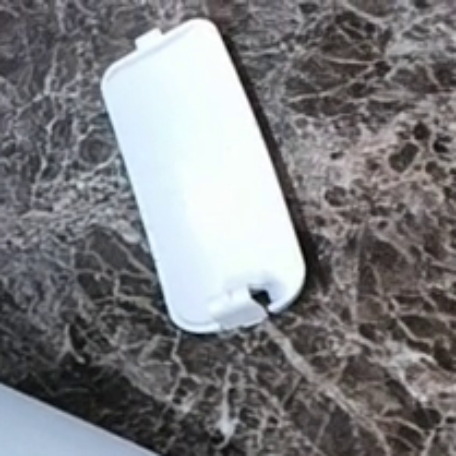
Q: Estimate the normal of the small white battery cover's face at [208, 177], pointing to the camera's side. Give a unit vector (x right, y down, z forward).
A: (-0.41, -0.25, -0.88)
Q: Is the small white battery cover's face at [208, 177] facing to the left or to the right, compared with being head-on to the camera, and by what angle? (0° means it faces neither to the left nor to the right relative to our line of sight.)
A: 27° to the left
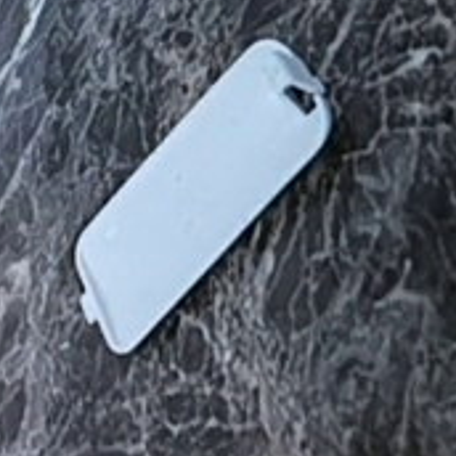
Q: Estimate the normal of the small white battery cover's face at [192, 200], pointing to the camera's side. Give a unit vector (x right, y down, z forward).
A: (-0.65, -0.22, -0.72)
